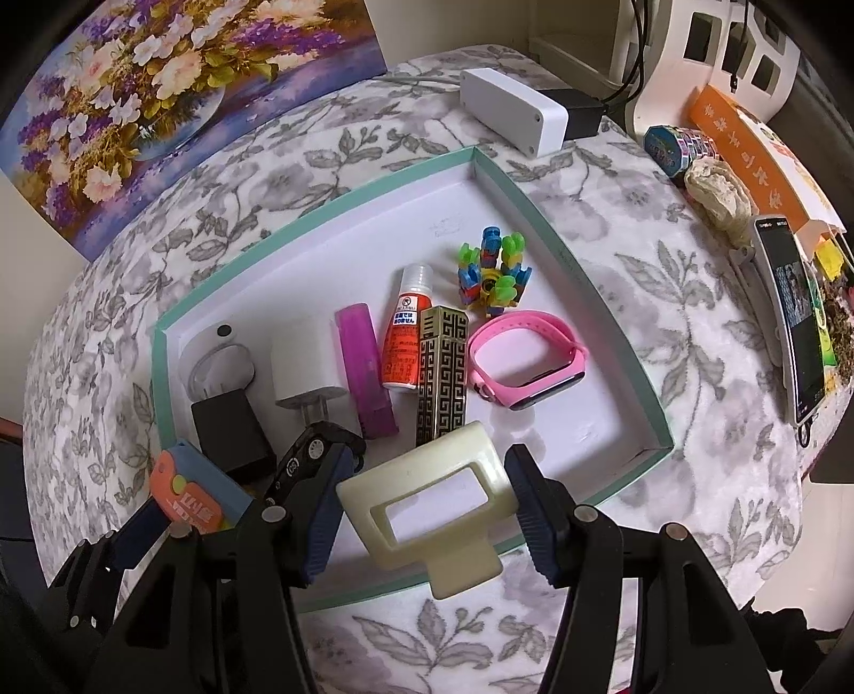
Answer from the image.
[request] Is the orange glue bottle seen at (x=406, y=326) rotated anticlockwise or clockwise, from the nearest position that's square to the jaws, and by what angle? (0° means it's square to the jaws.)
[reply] 12 deg clockwise
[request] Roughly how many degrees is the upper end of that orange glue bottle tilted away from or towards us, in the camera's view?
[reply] 23 deg away
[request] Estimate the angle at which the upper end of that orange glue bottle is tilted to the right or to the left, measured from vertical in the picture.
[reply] 12 deg right
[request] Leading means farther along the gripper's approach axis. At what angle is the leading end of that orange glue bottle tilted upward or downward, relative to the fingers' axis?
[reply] 59 deg up
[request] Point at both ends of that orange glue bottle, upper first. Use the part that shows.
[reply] (x=420, y=264) and (x=393, y=388)
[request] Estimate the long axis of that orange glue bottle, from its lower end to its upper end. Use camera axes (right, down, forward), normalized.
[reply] x=0.17, y=-0.93, z=0.33
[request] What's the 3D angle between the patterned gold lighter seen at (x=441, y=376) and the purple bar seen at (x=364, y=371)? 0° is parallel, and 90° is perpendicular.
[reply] 19 deg
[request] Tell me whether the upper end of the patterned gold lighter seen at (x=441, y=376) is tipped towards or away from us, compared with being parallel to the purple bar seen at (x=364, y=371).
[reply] towards
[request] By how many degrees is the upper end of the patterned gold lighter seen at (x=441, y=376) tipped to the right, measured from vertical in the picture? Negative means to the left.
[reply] 2
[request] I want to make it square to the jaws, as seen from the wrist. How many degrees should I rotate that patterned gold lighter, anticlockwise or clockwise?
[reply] turn it 2 deg anticlockwise
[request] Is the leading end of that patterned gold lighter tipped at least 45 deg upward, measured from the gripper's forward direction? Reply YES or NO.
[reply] YES
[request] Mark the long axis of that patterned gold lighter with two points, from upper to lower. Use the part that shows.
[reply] (x=443, y=306) and (x=438, y=447)
